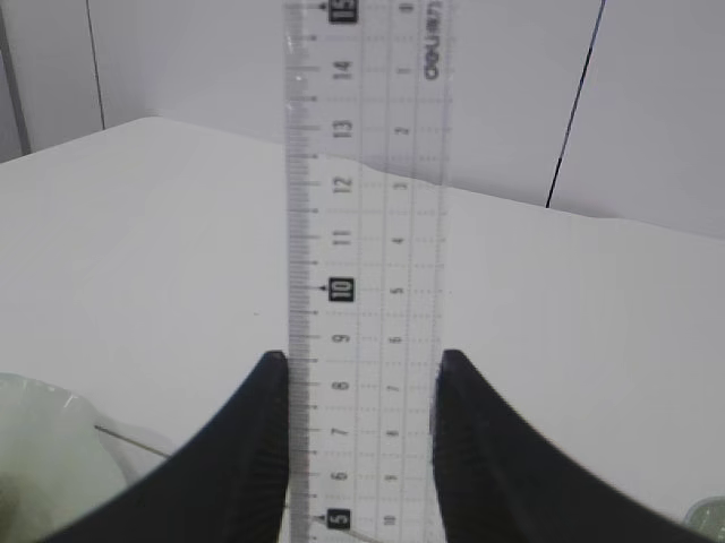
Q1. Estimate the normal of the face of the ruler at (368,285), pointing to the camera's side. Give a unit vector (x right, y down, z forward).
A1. x=0.02, y=0.23, z=-0.97

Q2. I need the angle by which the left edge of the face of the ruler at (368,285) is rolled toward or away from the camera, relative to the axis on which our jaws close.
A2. 0 degrees

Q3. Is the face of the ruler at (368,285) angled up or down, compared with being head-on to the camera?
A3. down

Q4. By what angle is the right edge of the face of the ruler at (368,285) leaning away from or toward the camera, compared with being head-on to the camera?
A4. 2 degrees away

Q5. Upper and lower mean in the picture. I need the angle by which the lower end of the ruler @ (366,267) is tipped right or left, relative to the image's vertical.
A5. 0 degrees

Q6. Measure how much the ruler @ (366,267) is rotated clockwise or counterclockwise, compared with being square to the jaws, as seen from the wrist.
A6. 0 degrees

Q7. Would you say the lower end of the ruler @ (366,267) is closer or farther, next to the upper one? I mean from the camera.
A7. farther

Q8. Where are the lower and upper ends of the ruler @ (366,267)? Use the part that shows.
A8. (366,542) and (366,0)

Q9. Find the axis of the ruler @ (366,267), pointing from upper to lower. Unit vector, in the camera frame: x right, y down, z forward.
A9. x=0.00, y=0.97, z=0.22

